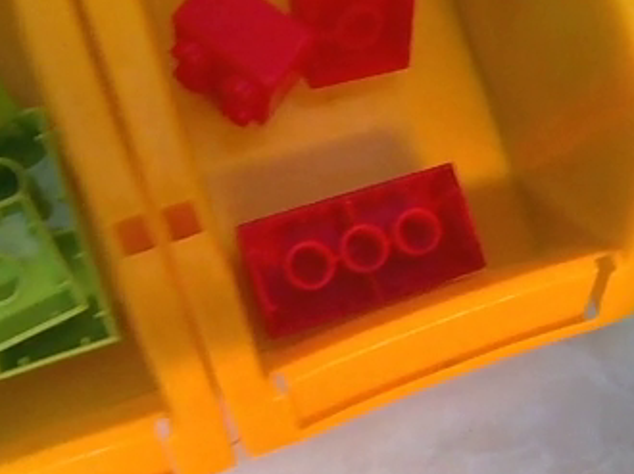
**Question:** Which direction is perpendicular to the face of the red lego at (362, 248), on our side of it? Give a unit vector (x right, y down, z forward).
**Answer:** (0.15, -0.11, -0.98)

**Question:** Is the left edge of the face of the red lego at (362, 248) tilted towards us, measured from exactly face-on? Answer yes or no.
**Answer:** yes

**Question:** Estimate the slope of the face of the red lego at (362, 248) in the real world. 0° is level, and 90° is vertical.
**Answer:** 1 degree

